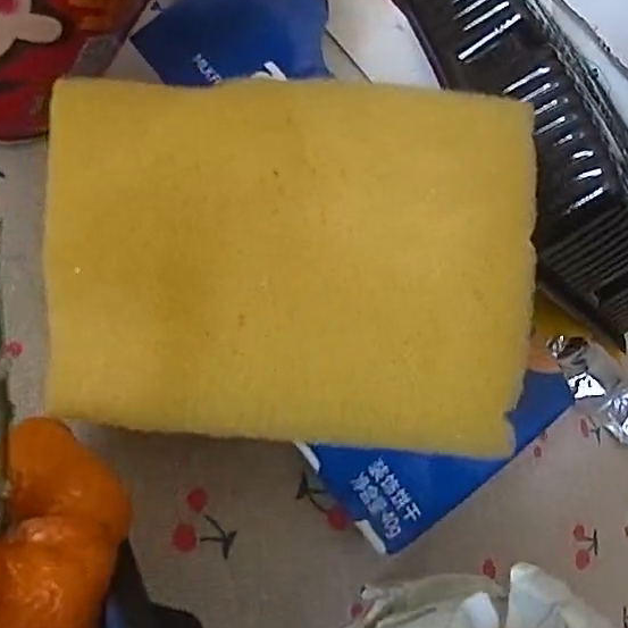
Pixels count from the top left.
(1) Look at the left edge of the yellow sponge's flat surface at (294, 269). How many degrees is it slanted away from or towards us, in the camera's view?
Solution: Towards by 2°
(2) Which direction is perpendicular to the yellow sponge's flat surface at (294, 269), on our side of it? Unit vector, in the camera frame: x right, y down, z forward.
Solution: (0.05, 0.08, -0.99)
